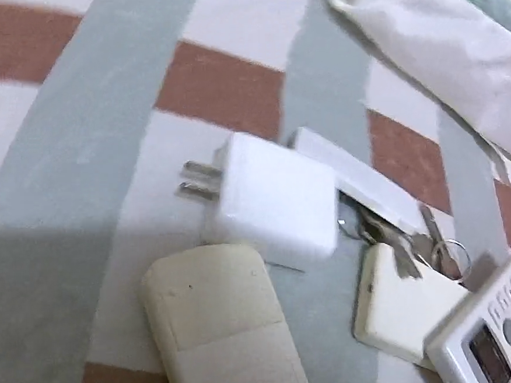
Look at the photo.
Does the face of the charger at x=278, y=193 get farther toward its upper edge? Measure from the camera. yep
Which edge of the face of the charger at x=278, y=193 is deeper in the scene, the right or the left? right
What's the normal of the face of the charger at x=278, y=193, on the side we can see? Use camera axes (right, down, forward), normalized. (0.40, -0.50, -0.77)
